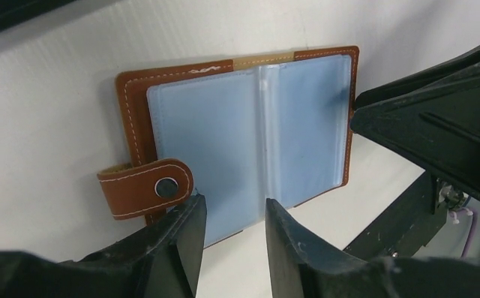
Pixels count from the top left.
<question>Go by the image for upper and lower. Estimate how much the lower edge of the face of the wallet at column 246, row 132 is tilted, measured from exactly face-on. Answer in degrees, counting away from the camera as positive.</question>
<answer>16</answer>
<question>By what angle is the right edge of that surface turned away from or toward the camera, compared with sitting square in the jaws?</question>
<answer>34 degrees away from the camera</answer>
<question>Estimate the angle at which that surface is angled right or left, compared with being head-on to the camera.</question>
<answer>35 degrees right</answer>
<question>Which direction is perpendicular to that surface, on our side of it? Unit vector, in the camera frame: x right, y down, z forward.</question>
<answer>(0.54, 0.27, -0.79)</answer>
